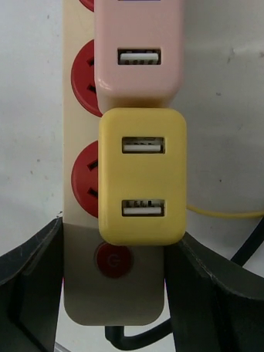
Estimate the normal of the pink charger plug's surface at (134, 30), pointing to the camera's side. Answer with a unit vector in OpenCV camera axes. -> x=0.04, y=-0.03, z=-1.00
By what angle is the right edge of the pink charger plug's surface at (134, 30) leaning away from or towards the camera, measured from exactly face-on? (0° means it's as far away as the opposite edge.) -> 3° away from the camera
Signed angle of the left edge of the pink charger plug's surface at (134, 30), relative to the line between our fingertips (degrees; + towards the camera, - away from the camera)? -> 0
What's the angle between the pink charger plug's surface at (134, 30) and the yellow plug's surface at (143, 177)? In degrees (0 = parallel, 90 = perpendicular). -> 2°
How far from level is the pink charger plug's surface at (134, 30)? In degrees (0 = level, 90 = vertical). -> 37°
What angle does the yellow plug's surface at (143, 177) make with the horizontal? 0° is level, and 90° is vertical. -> 35°
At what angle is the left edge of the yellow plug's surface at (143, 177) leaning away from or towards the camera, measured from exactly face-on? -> 2° towards the camera
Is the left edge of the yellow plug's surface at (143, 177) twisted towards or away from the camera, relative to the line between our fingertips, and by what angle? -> 3° away from the camera
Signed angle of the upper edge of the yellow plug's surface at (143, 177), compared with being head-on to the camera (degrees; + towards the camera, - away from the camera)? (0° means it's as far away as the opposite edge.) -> -1
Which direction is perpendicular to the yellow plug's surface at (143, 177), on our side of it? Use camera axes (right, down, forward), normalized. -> x=0.00, y=-0.03, z=-1.00
